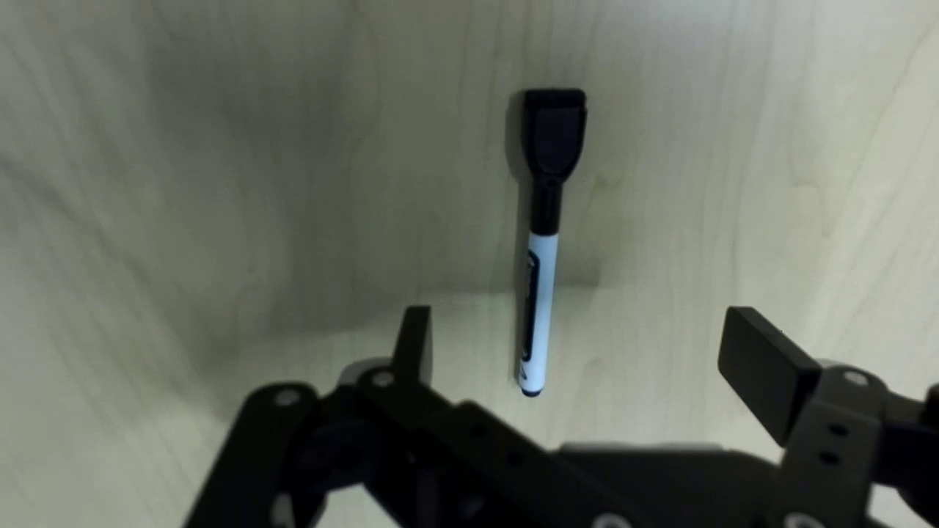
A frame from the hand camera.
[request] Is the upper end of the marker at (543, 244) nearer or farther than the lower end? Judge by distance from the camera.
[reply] nearer
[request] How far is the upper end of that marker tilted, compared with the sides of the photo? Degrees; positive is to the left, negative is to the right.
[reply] -5
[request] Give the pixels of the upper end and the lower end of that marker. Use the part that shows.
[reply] (556, 88) and (530, 396)
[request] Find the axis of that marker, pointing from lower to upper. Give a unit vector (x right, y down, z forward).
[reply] x=0.00, y=-0.85, z=-0.53
